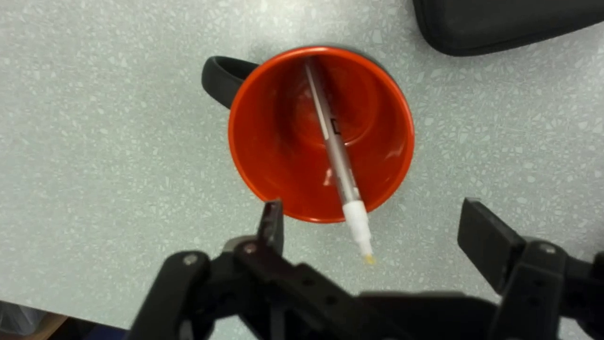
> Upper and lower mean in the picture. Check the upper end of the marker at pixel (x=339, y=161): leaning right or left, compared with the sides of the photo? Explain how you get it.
Ends: upper (x=308, y=58); lower (x=370, y=264)
Result: left
